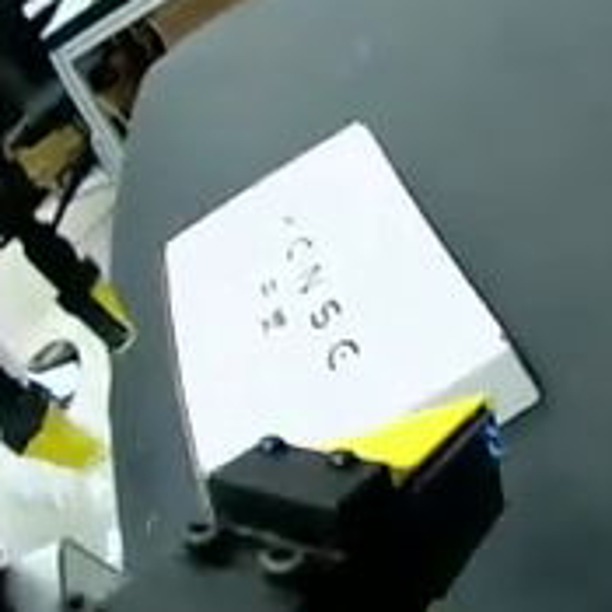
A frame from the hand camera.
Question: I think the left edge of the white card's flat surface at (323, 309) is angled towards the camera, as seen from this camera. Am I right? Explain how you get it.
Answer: Normal (right, down, forward): x=-0.47, y=-0.63, z=-0.62
Result: No

